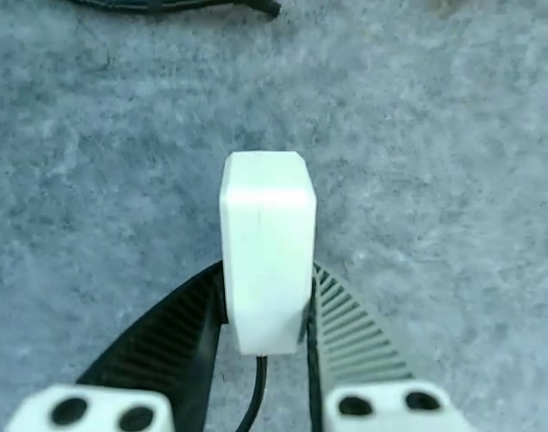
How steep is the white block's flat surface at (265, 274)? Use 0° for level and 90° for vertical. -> 10 deg.
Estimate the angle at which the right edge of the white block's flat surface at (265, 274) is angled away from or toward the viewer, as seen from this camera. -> 4 deg away from the viewer.
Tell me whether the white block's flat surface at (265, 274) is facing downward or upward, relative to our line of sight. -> Downward.
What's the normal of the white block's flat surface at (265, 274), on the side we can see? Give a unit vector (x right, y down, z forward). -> x=0.07, y=0.51, z=-0.86
